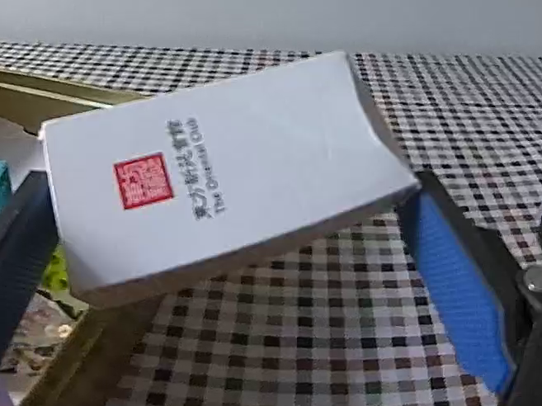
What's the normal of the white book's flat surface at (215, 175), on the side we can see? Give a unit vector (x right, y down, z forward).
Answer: (0.07, -0.32, -0.94)
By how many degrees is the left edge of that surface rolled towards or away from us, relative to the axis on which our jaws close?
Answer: Away by 1 deg
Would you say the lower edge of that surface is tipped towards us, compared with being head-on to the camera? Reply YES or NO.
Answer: YES
